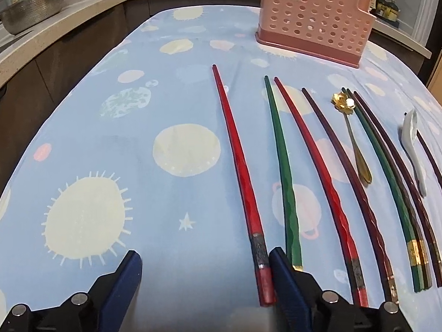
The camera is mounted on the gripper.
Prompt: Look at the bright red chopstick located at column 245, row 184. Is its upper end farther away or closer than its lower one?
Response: farther away

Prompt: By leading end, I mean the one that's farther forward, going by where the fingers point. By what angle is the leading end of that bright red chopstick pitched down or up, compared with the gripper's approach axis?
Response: up by 43°

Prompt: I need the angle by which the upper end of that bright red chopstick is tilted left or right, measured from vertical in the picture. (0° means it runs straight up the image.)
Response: left by 13°

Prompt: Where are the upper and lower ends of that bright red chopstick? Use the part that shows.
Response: column 213, row 64 and column 268, row 305

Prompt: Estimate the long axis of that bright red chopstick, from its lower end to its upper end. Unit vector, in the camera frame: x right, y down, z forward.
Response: x=-0.14, y=-0.78, z=0.61

